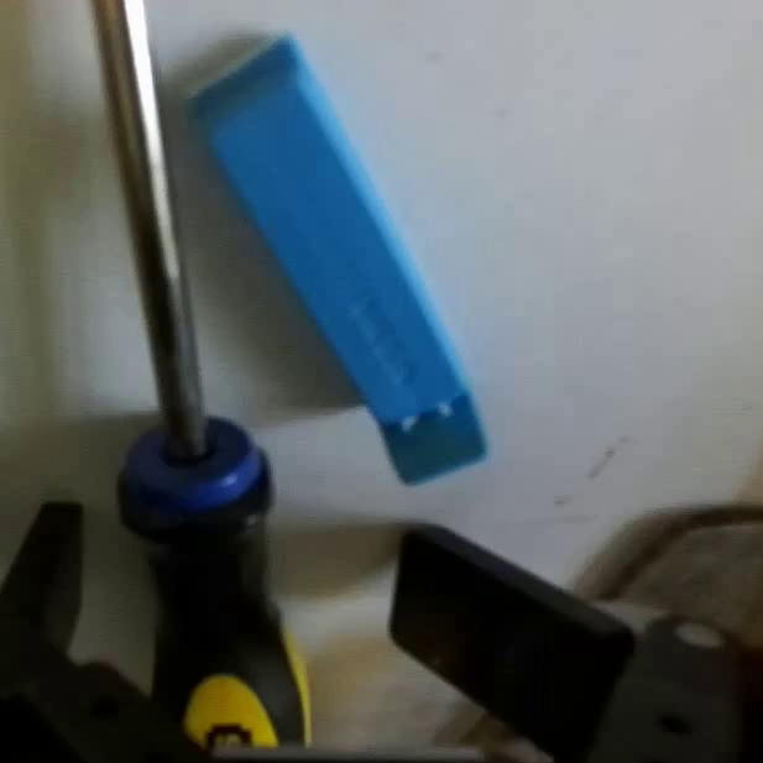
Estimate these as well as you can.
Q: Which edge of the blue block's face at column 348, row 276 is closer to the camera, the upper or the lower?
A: Upper
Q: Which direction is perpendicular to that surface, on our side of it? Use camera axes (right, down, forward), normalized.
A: [0.18, 0.58, -0.80]
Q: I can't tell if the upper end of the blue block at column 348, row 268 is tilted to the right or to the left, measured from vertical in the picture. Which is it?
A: Left
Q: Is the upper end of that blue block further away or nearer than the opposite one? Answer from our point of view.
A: Nearer
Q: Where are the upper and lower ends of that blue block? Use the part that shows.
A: column 238, row 65 and column 456, row 470
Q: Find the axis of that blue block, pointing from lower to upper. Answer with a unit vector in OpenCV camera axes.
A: [-0.38, -0.71, -0.60]
